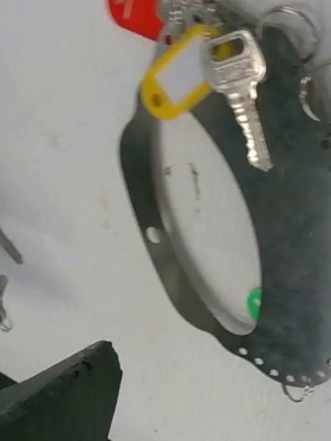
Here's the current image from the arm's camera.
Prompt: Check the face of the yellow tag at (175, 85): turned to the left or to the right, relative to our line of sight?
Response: Left

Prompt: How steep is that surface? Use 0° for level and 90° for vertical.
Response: 8°

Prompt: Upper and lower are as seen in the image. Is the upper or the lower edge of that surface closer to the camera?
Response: Upper

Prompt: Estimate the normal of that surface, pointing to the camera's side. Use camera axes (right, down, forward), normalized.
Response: (-0.54, 0.44, -0.72)

